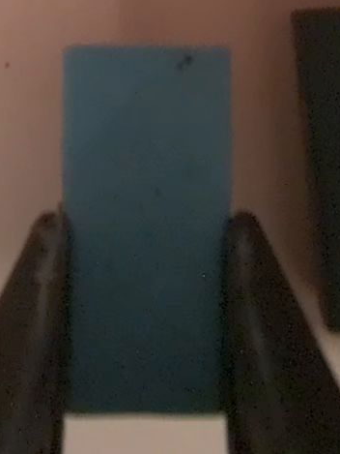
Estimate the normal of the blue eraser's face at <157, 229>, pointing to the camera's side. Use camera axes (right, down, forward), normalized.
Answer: [0.07, 0.26, -0.96]
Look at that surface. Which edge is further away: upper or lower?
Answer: the lower edge
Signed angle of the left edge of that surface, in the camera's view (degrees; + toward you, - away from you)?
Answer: 3
